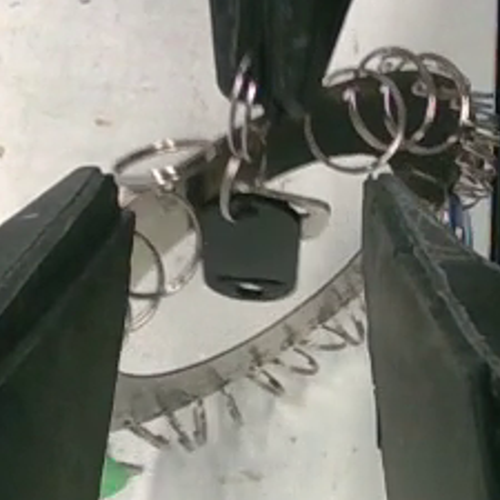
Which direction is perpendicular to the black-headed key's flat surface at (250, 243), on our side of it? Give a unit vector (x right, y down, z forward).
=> [0.13, 0.64, -0.76]
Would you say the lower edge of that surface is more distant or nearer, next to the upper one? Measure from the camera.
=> more distant
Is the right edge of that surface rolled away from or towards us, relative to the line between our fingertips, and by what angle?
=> 9 degrees away
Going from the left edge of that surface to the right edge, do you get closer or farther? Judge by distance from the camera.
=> farther
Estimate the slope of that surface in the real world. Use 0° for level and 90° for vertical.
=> 62 degrees
